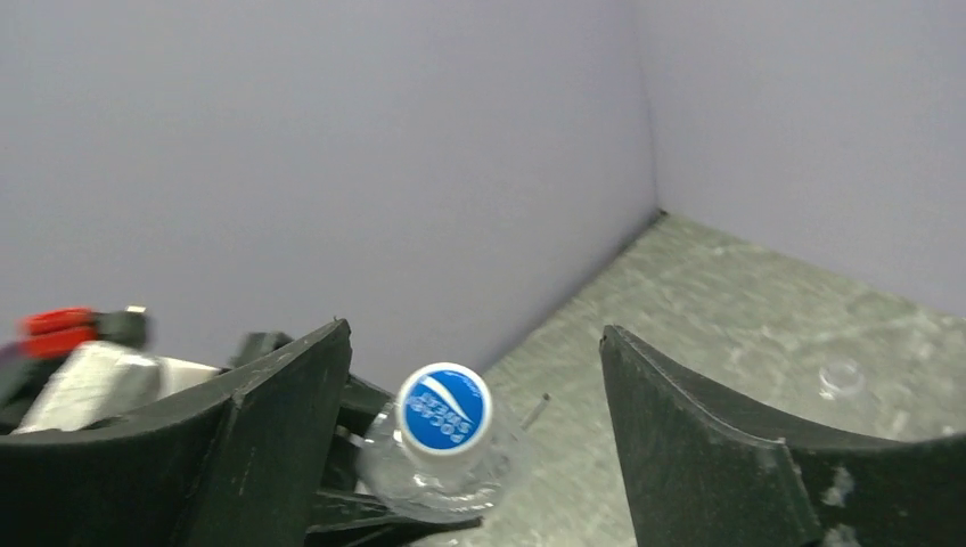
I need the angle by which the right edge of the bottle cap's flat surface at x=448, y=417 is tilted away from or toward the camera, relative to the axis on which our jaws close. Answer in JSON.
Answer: {"direction": "toward", "degrees": 6}
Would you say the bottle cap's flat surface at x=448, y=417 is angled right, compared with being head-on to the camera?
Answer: no
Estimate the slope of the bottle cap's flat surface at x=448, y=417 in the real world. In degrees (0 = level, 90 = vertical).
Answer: 30 degrees
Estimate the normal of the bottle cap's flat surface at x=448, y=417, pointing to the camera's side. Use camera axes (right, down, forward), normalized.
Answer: (-0.13, -0.32, -0.94)
